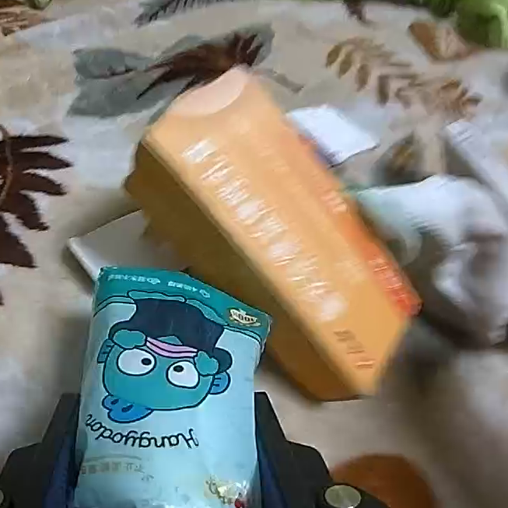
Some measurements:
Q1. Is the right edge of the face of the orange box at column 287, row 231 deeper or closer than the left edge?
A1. Deeper

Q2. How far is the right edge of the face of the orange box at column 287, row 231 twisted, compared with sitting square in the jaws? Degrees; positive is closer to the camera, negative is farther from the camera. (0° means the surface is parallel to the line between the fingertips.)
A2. -18

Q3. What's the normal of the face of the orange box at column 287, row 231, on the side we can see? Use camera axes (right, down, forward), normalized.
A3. x=0.49, y=-0.27, z=-0.83

